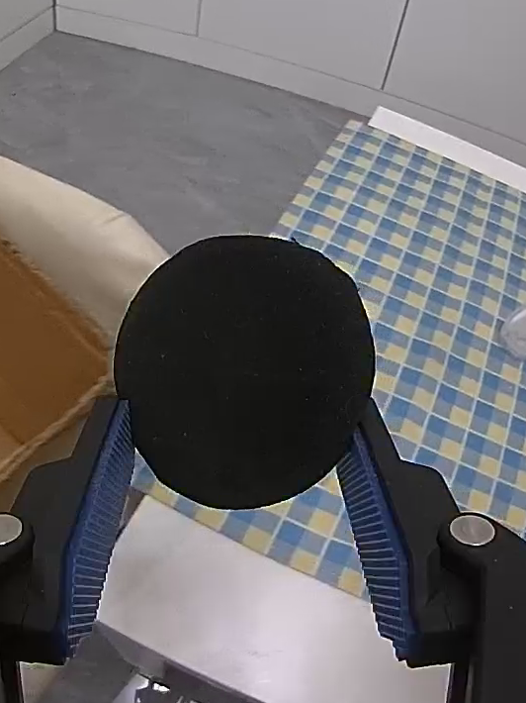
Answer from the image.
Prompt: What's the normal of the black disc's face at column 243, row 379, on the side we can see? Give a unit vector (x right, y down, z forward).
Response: [-0.08, 0.09, -0.99]

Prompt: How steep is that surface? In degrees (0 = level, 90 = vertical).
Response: 41 deg.

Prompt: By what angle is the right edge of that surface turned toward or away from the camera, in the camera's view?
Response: 6 deg toward.

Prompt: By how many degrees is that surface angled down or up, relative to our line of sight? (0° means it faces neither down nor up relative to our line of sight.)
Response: 8 deg down.

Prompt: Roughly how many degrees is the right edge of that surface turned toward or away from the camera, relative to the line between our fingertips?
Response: 8 deg toward.

